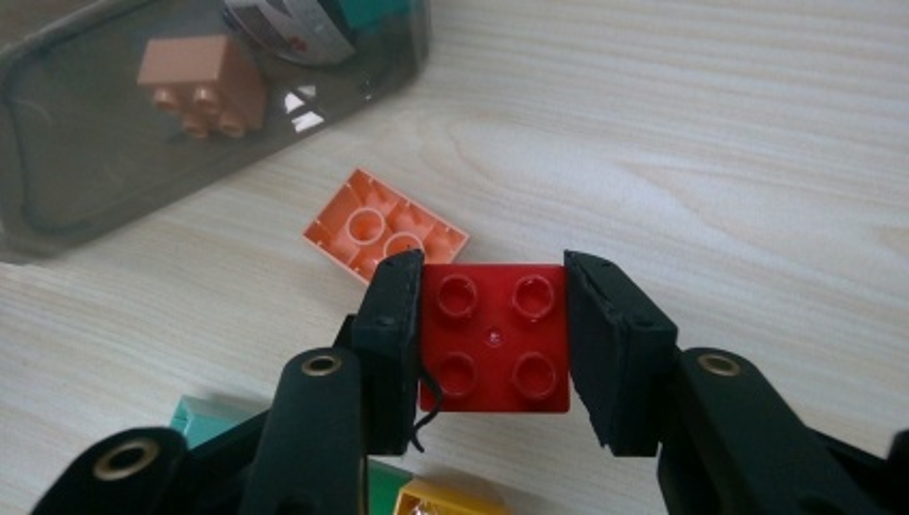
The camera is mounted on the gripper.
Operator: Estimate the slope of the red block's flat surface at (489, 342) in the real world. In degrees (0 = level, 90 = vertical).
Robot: 8 deg
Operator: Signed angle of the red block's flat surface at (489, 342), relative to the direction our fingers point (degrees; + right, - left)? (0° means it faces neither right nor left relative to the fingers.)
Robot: -2
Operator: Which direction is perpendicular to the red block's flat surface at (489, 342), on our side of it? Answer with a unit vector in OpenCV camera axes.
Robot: x=-0.02, y=-0.20, z=-0.98
